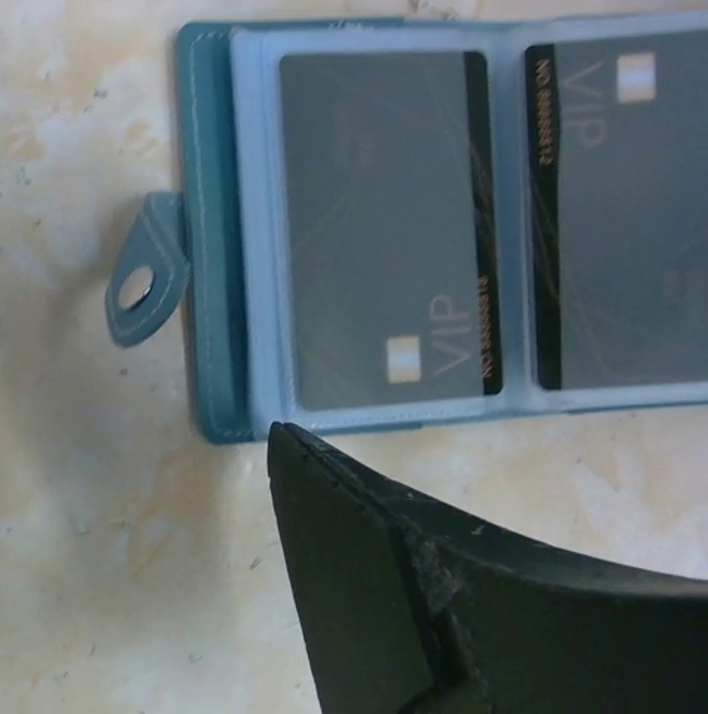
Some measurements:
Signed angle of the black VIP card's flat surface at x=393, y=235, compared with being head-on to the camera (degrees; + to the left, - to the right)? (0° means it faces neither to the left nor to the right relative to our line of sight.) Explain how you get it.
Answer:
Normal (right, down, forward): (0.46, 0.04, -0.89)
Result: -30
